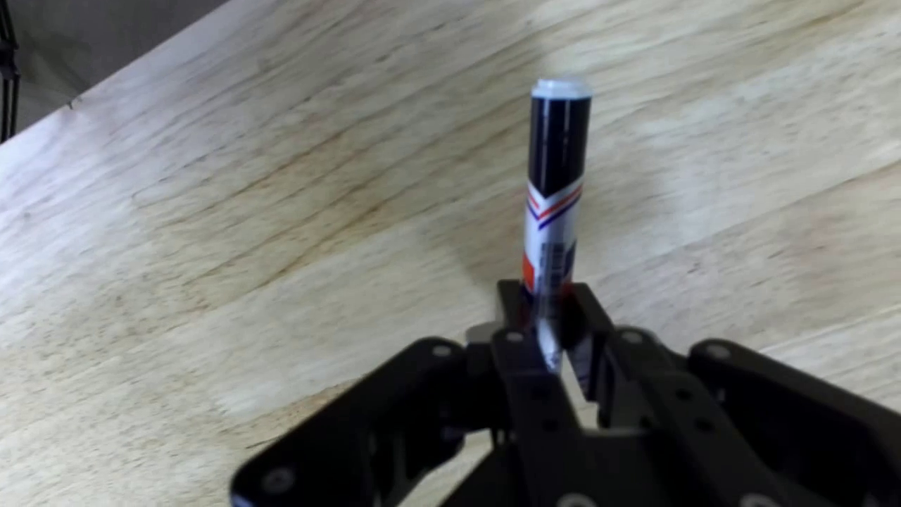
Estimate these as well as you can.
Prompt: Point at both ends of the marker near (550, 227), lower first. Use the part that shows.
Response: (541, 369) and (558, 79)

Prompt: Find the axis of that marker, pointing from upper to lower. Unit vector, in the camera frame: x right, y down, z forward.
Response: (0.03, 0.89, 0.46)

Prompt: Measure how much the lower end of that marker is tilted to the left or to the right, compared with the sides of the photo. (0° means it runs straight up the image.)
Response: left by 3 deg

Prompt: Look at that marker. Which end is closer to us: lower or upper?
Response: upper

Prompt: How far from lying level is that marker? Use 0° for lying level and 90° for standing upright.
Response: 6 deg

